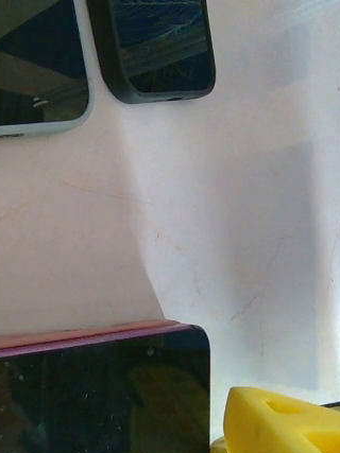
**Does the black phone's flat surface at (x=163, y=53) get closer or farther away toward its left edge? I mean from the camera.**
closer

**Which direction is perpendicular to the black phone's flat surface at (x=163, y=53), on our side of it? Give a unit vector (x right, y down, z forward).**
(0.82, -0.05, -0.57)

